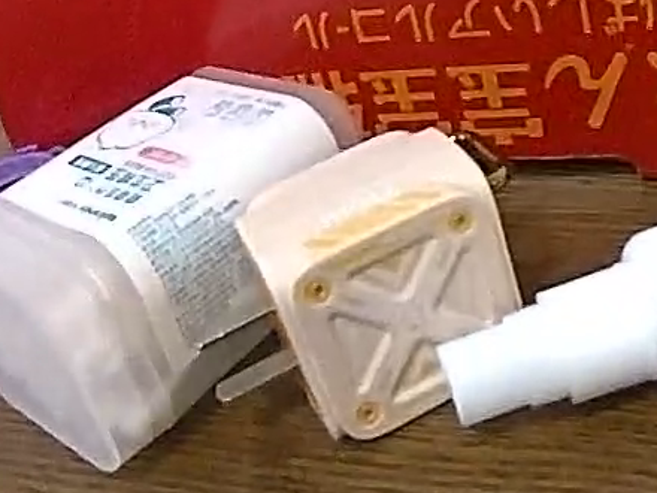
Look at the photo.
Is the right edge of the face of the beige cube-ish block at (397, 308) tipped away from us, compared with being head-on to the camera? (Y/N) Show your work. Normal (right, down, forward): [0.26, 0.41, -0.87]
Result: Y
